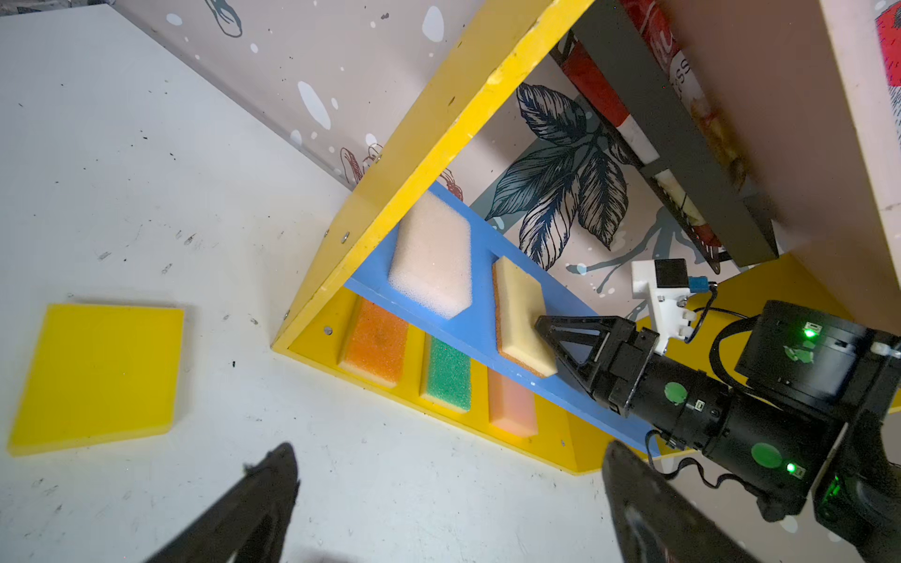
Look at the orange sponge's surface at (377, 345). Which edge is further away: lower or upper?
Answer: The upper edge
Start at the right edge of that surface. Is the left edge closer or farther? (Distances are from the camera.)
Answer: Closer
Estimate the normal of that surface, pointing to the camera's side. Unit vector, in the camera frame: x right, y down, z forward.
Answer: (0.64, -0.47, -0.61)
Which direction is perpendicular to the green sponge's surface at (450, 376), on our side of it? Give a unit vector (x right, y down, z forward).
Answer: (0.63, -0.49, -0.60)
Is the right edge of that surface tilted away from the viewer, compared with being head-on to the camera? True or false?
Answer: True
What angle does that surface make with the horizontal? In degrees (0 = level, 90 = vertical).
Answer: 2 deg
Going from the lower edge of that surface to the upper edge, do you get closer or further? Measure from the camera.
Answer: Further
